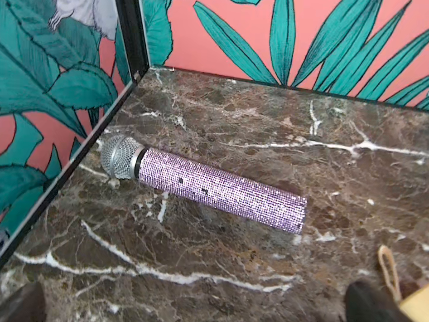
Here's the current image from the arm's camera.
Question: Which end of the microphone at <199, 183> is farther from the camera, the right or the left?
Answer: the left end

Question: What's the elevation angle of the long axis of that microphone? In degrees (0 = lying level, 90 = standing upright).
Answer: 3°

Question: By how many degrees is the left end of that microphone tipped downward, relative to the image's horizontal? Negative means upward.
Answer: -19

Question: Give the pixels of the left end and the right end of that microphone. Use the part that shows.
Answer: <101, 149> and <304, 219>

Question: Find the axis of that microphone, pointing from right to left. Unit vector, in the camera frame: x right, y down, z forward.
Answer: [-0.94, -0.28, 0.18]

